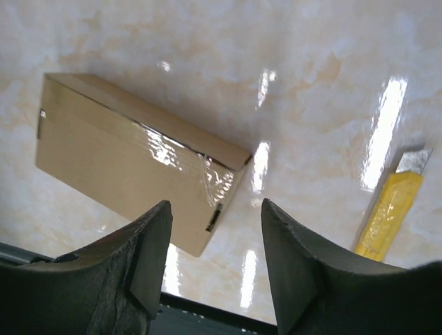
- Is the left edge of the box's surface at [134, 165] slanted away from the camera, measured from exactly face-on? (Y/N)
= Y
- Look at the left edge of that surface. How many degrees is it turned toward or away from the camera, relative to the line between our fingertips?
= 17° away
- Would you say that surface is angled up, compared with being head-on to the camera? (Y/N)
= N
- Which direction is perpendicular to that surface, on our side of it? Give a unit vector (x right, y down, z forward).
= [-0.30, 0.33, -0.90]
